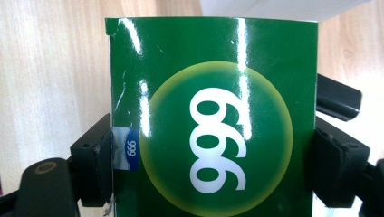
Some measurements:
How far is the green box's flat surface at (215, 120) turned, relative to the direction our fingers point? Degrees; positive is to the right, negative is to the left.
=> 0
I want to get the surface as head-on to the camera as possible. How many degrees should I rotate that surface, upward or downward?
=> Turn it 8° up
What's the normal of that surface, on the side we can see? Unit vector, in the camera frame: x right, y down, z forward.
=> x=0.01, y=0.08, z=-1.00
